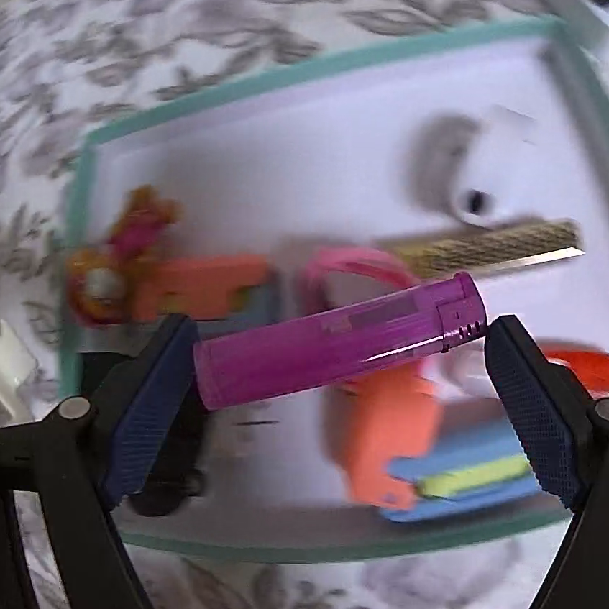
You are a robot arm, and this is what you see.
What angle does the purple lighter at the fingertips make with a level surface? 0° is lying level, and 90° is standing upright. 12 degrees
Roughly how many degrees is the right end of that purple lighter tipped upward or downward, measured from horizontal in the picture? 15 degrees upward
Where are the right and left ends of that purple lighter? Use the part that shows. (481, 299) and (195, 378)
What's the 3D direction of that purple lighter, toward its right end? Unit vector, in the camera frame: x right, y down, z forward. [0.97, -0.26, -0.01]
